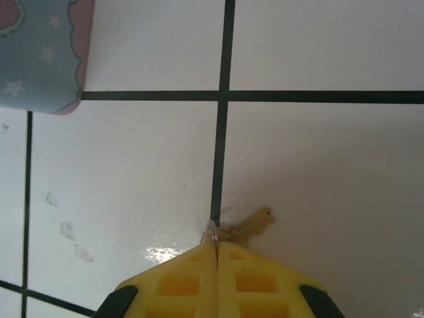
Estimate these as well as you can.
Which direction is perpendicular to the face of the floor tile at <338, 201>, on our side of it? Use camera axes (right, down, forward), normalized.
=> (-0.32, 0.02, -0.95)
